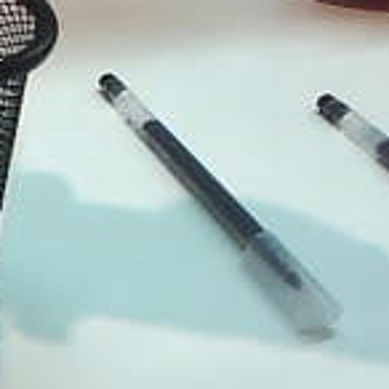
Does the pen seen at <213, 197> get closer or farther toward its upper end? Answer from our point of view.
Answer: farther
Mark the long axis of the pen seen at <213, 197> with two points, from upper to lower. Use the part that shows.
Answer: <103, 75> and <333, 331>
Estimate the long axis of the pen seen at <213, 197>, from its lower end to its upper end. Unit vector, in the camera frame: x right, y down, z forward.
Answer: [-0.43, -0.55, 0.71]
